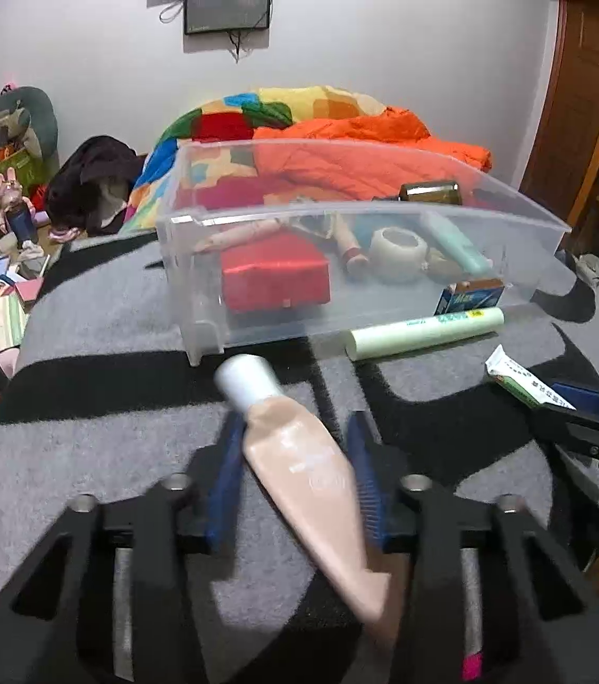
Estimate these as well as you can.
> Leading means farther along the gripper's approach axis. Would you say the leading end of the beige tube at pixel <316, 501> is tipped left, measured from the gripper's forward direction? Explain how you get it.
Ends: upper <237, 355>; lower <404, 638>
Axis, lower to upper (right, down, forward): x=-0.46, y=-0.66, z=0.59
Fingers: x=-0.02, y=-0.27, z=0.96
Result: Yes.
